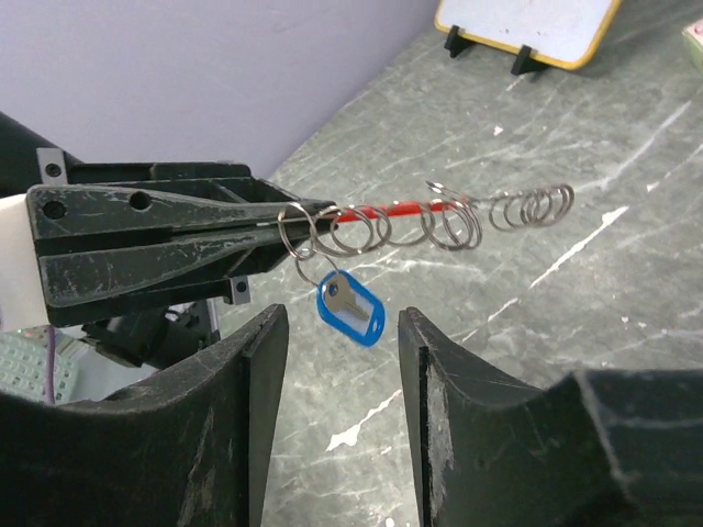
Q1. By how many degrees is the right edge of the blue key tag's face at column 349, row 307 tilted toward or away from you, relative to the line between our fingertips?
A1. 22 deg away

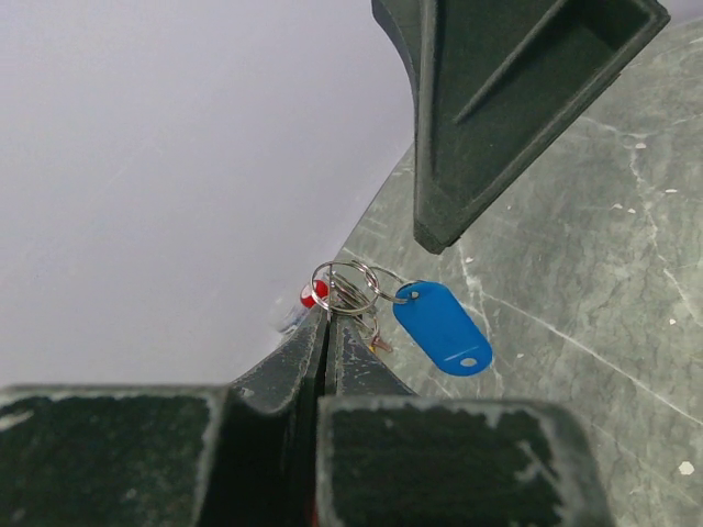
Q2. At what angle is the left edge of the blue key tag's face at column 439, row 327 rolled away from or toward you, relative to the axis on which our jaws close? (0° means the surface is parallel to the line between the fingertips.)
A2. 1 deg toward

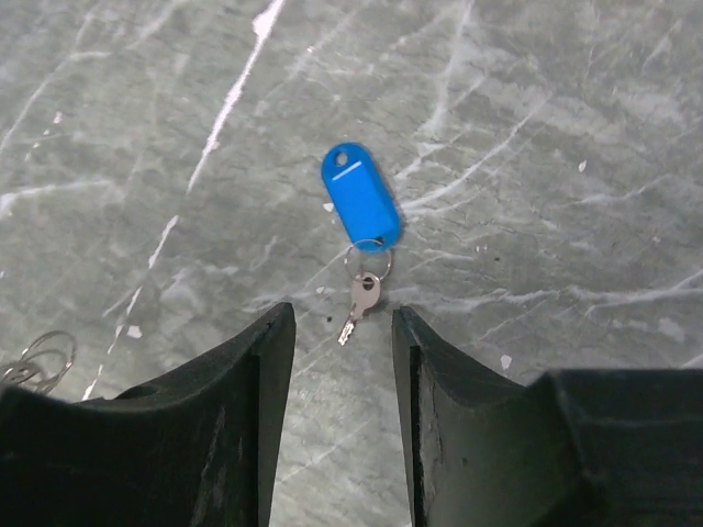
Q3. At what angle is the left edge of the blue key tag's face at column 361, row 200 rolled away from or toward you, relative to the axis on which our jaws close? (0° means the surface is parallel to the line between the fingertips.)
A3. 21 deg away

